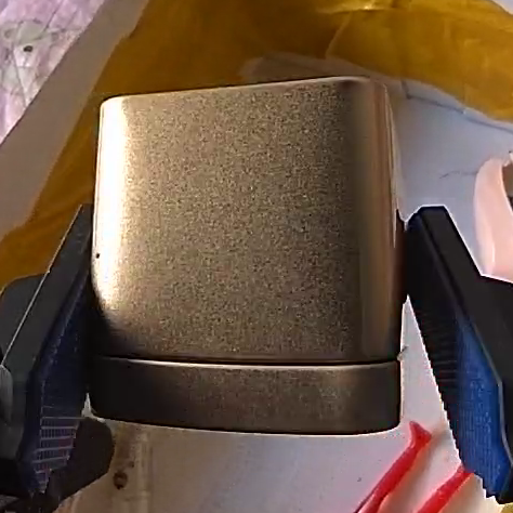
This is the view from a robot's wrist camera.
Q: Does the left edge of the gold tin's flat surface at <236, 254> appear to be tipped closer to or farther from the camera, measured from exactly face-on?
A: Farther from the camera.
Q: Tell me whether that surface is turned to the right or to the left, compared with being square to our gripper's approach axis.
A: To the left.
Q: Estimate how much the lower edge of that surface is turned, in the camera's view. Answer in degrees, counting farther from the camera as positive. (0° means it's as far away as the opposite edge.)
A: -1
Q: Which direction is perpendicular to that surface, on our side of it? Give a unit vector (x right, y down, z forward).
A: [-0.27, -0.02, -0.96]
